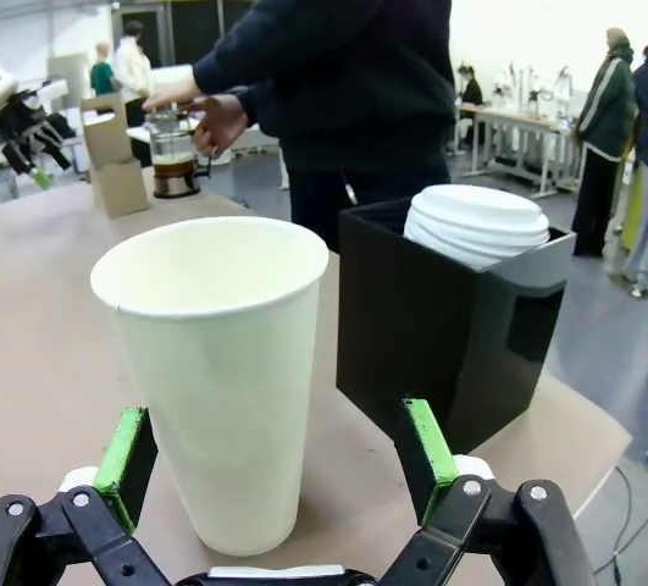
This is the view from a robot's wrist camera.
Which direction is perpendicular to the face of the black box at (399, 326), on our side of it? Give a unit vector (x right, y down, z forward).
x=-0.83, y=0.27, z=-0.50

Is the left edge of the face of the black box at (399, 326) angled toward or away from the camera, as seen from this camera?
Away.

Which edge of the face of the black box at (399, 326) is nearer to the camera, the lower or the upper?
The upper edge.

